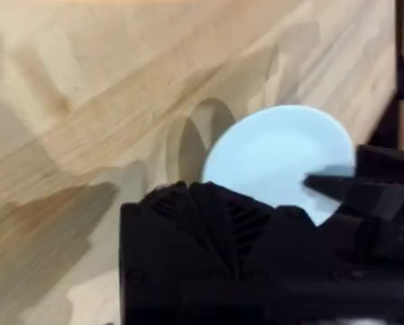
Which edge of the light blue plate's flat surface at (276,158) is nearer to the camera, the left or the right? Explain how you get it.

Normal (right, down, forward): x=0.32, y=0.36, z=-0.88
Result: left

